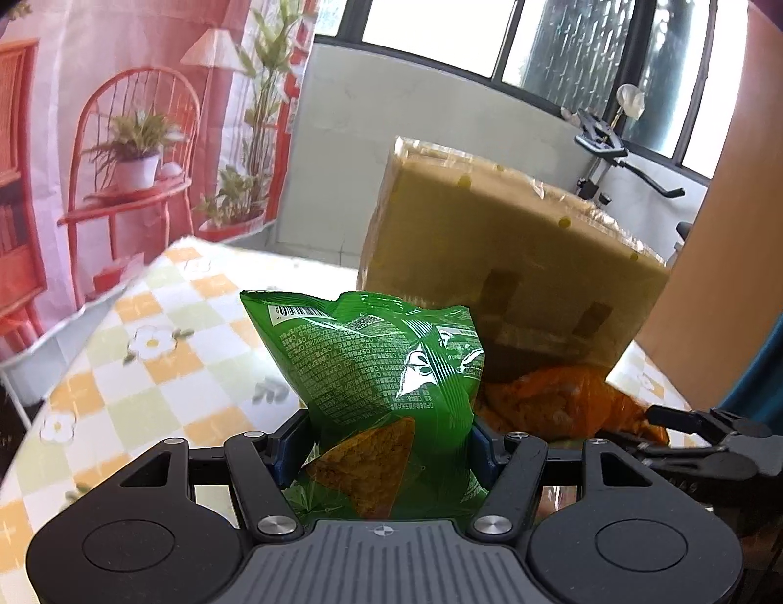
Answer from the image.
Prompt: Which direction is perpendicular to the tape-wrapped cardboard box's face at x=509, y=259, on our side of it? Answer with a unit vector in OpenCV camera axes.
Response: x=-0.01, y=0.50, z=-0.87

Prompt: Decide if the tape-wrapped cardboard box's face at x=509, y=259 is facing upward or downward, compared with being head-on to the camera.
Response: down

